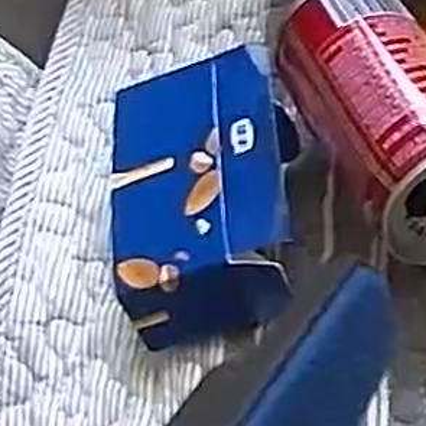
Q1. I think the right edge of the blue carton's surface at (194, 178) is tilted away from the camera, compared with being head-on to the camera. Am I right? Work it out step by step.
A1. Normal (right, down, forward): (-0.46, -0.48, -0.75)
Result: No.

